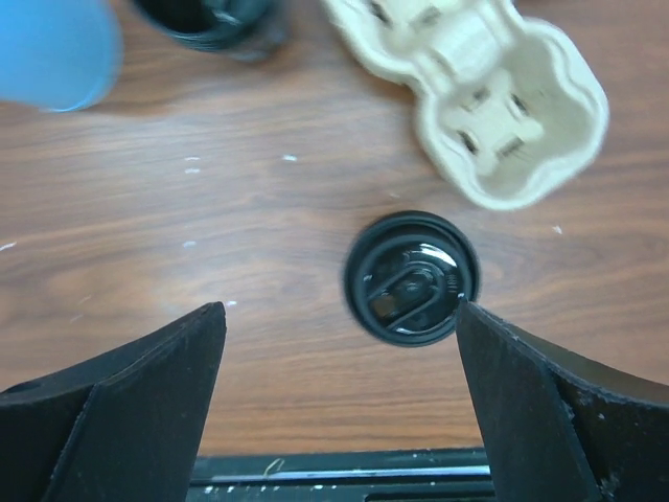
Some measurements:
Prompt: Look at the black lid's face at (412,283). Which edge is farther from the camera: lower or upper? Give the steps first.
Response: Normal (right, down, forward): [-0.04, 0.23, -0.97]
Result: lower

